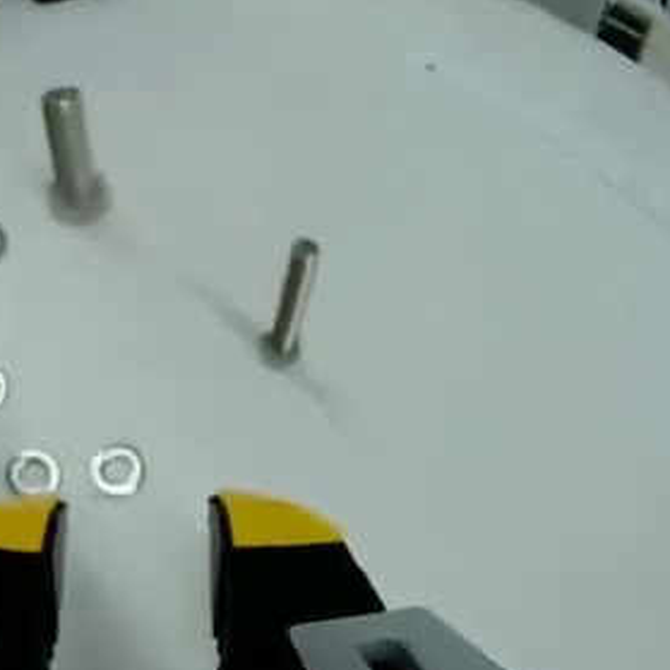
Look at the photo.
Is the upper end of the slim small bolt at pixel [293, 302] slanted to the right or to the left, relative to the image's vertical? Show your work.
Ends: upper [308, 238]; lower [275, 366]
Result: Right.
